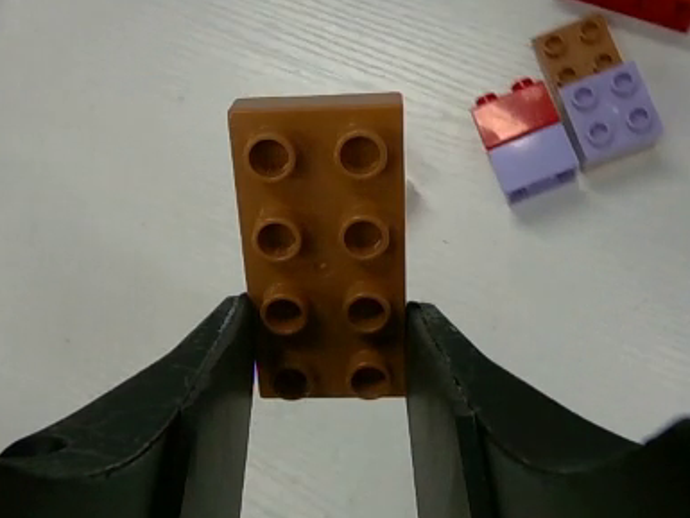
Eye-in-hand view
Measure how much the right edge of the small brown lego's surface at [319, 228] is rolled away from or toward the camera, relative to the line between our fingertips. toward the camera by 7 deg
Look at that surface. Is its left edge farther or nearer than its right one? farther
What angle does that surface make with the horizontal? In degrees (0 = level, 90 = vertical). 29 deg
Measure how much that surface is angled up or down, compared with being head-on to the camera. down by 20 deg
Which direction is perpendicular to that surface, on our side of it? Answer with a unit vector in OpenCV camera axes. [-0.11, 0.38, -0.92]
